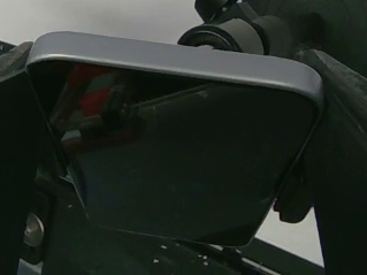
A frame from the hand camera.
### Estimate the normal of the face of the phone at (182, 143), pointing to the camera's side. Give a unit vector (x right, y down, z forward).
[-0.09, 0.83, -0.56]

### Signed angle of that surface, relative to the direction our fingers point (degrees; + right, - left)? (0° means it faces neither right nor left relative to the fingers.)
-5

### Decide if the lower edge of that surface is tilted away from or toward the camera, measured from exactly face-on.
Away

